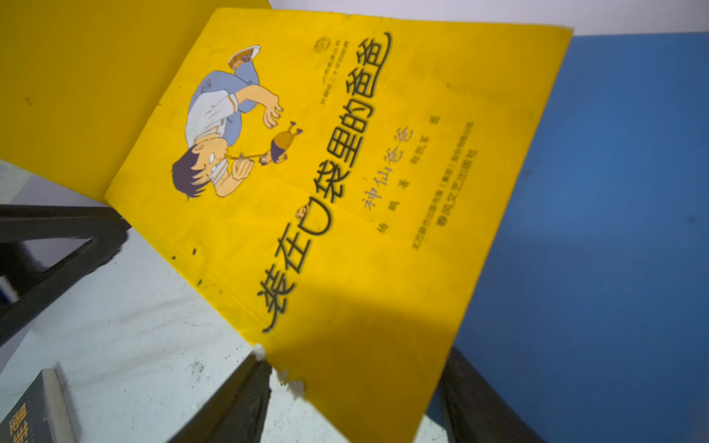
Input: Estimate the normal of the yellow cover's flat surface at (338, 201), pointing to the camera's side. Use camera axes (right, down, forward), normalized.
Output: (-0.33, -0.23, -0.91)
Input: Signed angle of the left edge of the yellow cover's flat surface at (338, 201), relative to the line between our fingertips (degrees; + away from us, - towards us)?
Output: 21
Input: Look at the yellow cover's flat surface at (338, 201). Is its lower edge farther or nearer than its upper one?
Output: nearer
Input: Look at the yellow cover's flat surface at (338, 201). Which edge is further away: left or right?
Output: left
